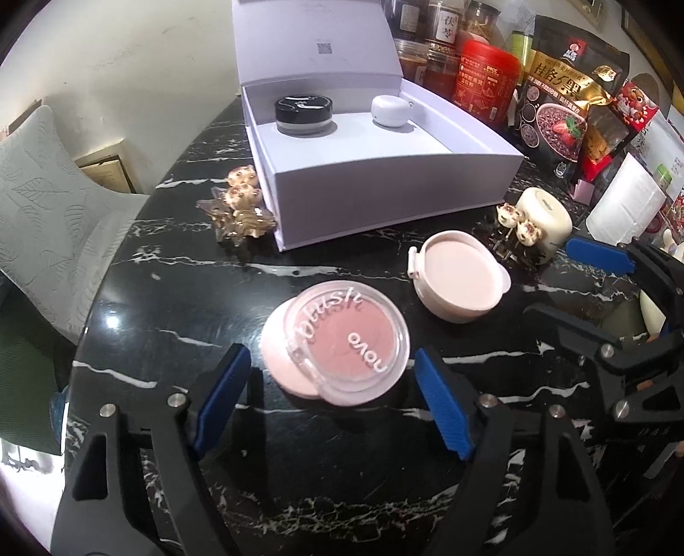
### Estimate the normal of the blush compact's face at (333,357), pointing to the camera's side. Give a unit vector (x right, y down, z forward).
[0.11, -0.52, -0.85]

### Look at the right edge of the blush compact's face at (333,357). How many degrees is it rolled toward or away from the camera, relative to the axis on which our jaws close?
Away by 4 degrees.

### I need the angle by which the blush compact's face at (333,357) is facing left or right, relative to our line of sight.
Right by 5 degrees.

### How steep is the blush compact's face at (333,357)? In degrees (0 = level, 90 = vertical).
3 degrees.

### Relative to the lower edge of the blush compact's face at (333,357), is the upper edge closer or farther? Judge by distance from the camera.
Farther.

